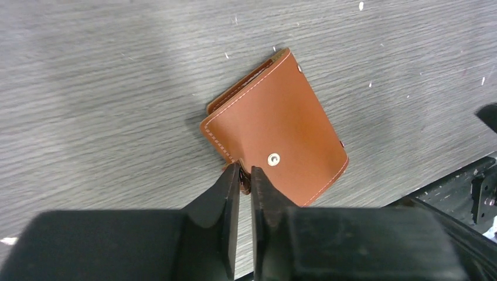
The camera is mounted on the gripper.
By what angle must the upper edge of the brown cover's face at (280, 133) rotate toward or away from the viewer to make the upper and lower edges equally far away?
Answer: Turn it 11 degrees away from the viewer.
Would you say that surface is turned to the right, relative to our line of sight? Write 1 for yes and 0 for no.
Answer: 1
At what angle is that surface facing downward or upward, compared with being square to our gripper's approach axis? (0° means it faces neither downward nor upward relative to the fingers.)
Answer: 38 degrees up.
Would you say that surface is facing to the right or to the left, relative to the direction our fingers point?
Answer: Right.
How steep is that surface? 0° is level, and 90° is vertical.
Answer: 2 degrees.
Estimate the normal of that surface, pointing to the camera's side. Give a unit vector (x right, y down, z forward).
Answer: (0.36, 0.20, -0.91)
